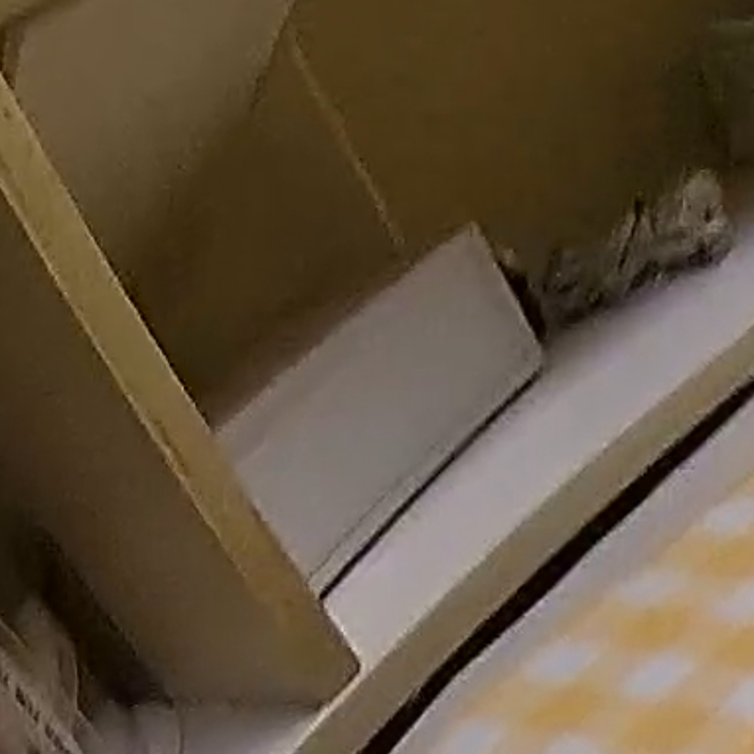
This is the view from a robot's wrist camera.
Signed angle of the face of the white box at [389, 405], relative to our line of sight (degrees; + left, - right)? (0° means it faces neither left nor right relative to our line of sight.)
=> -42
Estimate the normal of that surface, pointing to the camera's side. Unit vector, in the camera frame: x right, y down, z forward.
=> x=0.65, y=-0.22, z=-0.73
